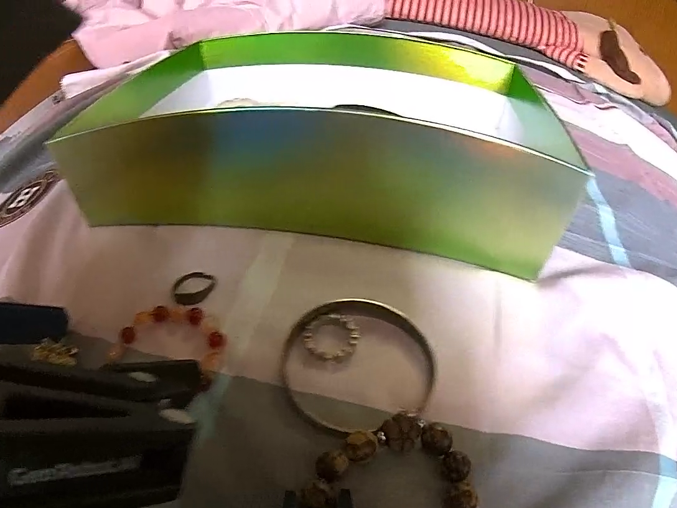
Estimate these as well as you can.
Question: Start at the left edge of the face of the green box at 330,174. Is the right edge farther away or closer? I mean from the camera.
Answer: Closer

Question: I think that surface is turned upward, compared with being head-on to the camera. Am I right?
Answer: No

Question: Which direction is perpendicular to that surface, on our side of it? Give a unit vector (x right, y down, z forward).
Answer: (-0.20, 0.68, -0.71)

